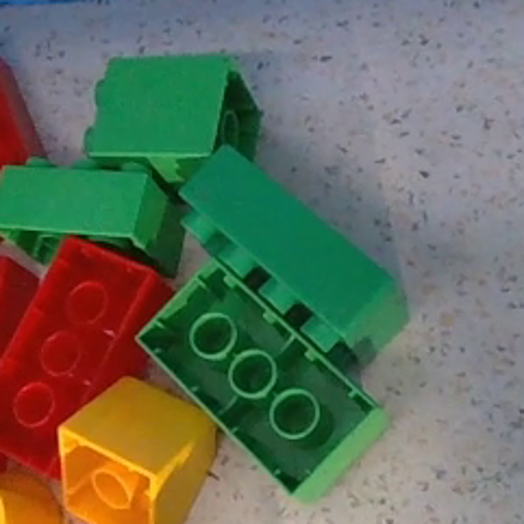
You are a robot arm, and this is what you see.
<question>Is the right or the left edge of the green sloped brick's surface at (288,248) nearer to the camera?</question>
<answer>the right edge</answer>
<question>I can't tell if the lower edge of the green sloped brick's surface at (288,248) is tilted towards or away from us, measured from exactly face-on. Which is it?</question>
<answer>towards us</answer>
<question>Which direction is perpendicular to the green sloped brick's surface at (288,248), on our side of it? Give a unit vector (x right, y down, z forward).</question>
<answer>[-0.27, -0.38, -0.89]</answer>
